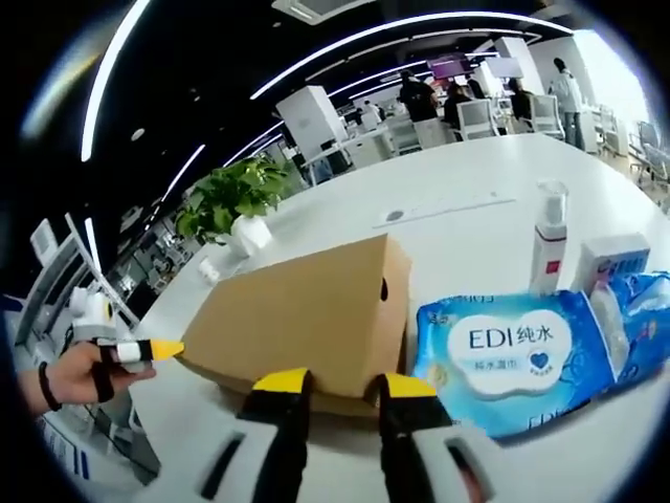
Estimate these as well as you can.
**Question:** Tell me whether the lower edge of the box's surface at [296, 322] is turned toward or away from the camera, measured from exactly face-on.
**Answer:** Toward

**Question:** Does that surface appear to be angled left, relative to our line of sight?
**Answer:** Yes

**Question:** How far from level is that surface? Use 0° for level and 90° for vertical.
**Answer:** 5°

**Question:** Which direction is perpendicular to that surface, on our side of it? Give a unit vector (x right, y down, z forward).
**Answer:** (-0.46, -0.72, -0.52)

